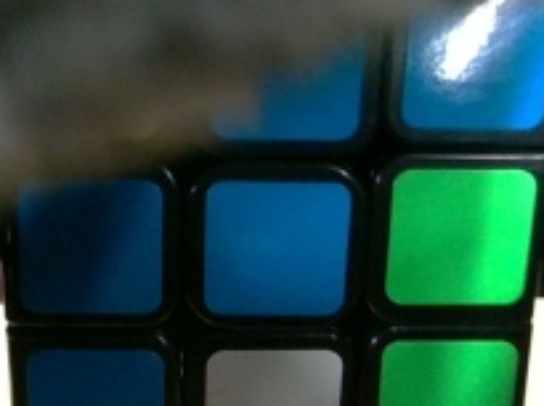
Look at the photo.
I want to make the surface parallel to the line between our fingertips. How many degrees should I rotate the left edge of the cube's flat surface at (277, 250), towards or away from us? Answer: Turn it 1 degree towards us
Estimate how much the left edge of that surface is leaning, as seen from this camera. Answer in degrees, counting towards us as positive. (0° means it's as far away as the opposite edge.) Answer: 7
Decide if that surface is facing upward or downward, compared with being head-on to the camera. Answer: Downward
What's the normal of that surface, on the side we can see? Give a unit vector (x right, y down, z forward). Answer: [0.10, 0.34, -0.93]
